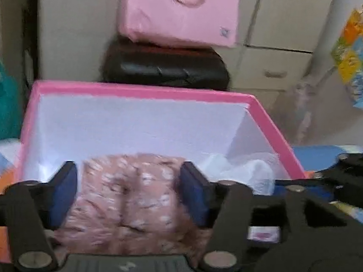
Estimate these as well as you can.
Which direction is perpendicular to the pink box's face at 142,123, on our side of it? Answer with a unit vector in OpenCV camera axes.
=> [0.22, 0.66, -0.72]
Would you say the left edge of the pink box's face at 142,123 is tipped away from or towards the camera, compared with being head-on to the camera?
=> towards
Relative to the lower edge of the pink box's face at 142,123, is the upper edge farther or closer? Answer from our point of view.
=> closer
